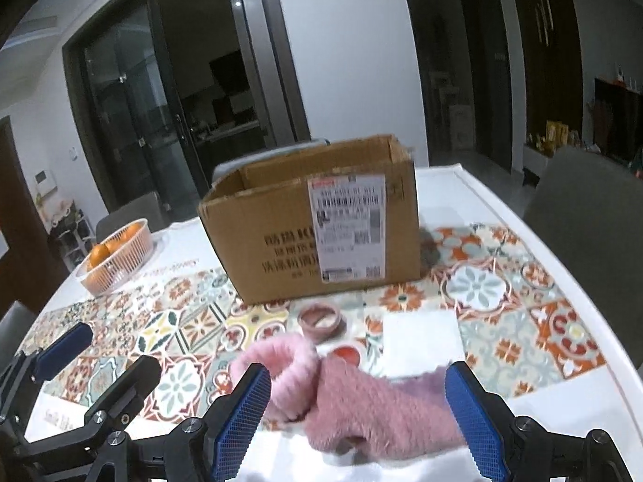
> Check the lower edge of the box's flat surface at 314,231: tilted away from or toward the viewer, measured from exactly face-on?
Away.
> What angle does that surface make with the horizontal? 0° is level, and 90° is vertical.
89°.
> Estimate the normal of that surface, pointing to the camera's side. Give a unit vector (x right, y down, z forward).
(-0.06, 0.53, -0.85)
